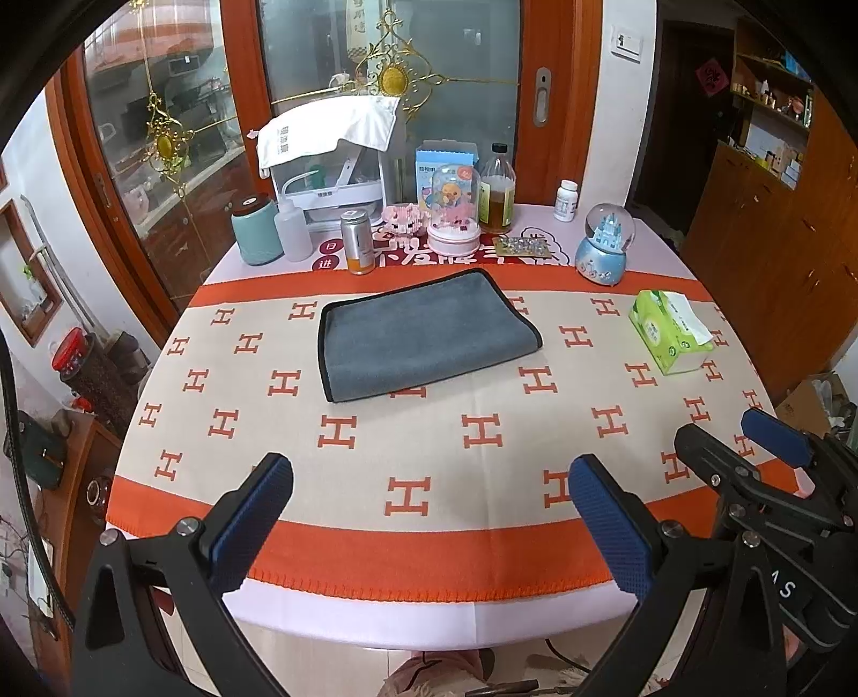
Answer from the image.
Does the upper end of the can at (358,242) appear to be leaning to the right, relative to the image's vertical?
No
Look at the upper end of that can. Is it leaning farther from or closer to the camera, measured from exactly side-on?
Closer to the camera
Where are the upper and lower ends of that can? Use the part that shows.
(353,209) and (363,274)
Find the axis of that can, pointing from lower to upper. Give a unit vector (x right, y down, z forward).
[-0.03, -0.74, -0.67]
